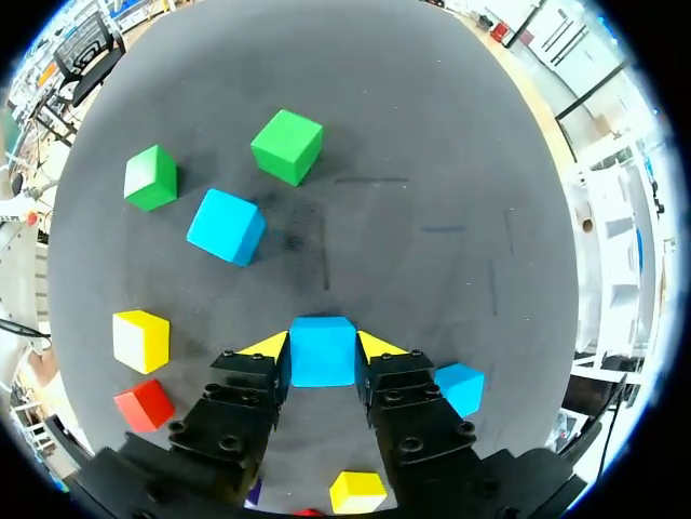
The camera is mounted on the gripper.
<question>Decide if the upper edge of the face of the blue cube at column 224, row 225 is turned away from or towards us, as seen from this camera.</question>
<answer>away</answer>
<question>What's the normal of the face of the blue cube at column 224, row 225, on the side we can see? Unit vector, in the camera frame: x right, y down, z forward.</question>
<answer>[0.19, -0.10, -0.98]</answer>
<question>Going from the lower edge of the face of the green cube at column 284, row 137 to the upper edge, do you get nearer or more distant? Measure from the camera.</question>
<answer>more distant</answer>
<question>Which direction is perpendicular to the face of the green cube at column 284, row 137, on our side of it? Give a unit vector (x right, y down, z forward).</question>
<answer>[0.13, -0.08, -0.99]</answer>
